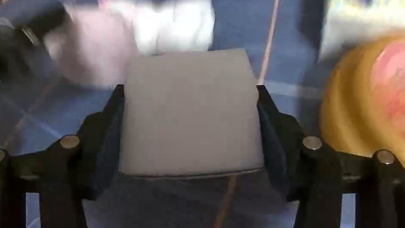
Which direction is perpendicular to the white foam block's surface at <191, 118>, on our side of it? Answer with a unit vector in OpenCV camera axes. (-0.02, -0.26, -0.97)
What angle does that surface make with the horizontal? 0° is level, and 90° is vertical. 18°
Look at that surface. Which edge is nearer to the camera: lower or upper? Lower
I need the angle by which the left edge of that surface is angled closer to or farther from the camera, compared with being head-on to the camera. Farther by 4°
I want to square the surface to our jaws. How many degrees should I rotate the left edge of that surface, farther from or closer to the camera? Turn it closer to the camera by 4°
